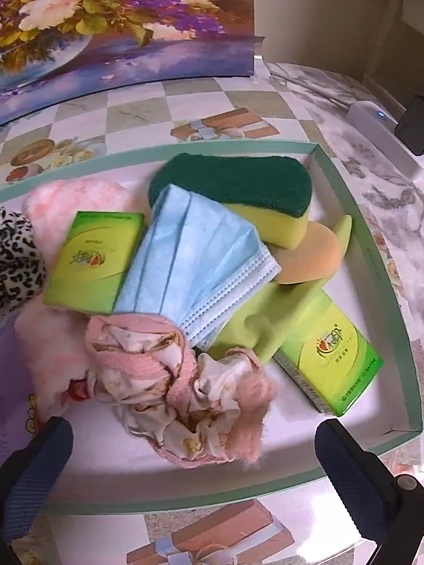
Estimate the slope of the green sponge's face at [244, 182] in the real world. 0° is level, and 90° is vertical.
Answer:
17 degrees
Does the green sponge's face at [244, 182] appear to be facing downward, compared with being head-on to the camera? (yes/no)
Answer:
No
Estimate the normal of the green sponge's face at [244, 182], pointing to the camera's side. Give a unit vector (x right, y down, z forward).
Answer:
x=-0.10, y=-0.62, z=-0.78
